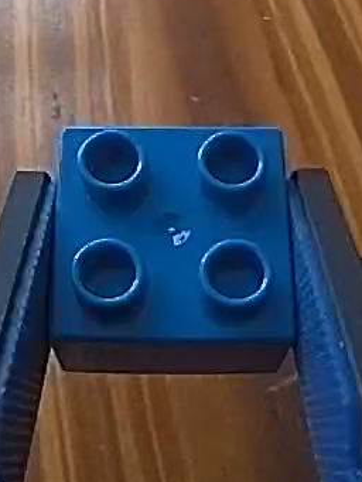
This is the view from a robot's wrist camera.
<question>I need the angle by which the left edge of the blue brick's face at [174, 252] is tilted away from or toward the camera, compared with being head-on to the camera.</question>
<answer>Toward by 2°.</answer>
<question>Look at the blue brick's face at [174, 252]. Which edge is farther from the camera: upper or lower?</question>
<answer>Upper.</answer>
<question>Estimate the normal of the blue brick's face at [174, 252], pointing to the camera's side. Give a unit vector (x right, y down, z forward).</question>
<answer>(0.04, -0.30, -0.95)</answer>
